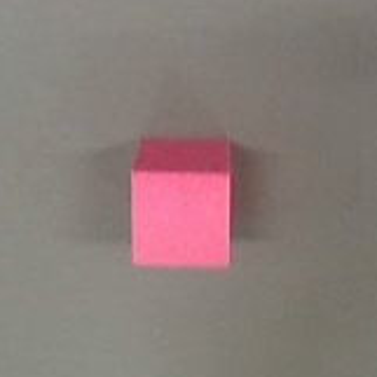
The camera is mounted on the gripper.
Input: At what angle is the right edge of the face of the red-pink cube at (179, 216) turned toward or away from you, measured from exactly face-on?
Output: toward by 3°
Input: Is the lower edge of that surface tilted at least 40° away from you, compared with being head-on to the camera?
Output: nope
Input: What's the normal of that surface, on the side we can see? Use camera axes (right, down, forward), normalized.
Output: x=-0.03, y=0.40, z=-0.92
